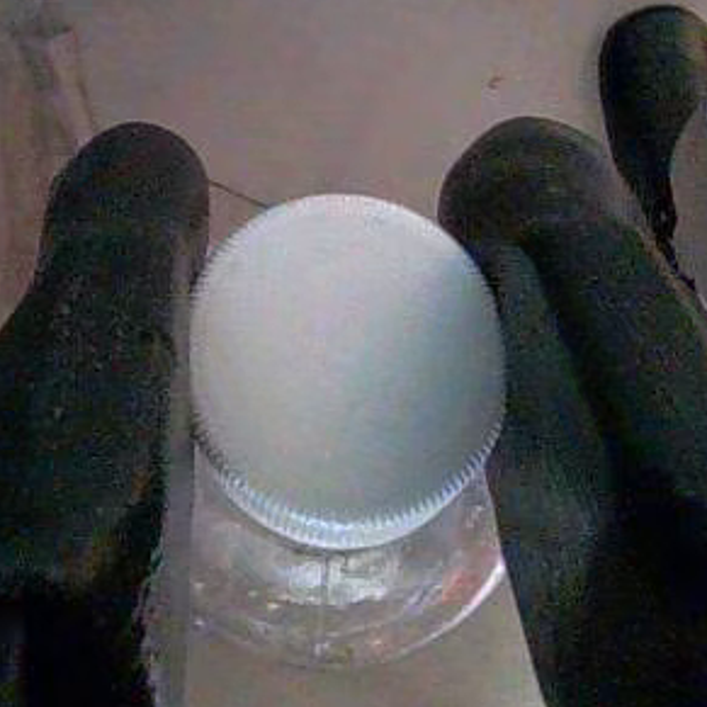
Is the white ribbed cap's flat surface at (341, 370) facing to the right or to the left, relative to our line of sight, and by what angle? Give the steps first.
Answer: Normal (right, down, forward): x=0.11, y=-0.13, z=-0.98
Result: right by 6°
